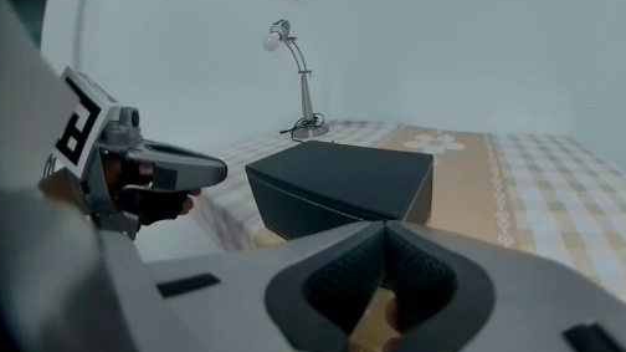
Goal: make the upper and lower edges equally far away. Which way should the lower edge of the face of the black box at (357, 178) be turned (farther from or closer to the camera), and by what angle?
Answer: Turn it farther from the camera by 60°.
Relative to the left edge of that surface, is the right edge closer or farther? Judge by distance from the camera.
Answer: Closer.
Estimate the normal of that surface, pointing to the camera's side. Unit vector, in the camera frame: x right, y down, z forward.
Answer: [-0.16, -0.87, -0.46]
